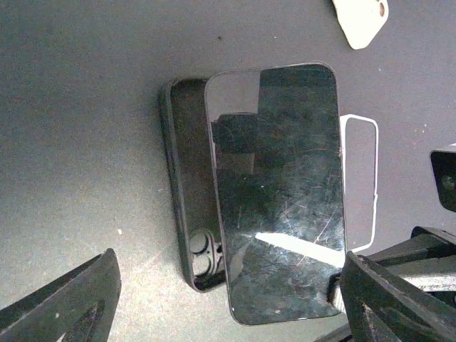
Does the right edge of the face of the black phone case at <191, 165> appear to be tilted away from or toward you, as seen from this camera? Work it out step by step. Normal (right, down, forward): (0.69, 0.01, -0.73)
Result: away
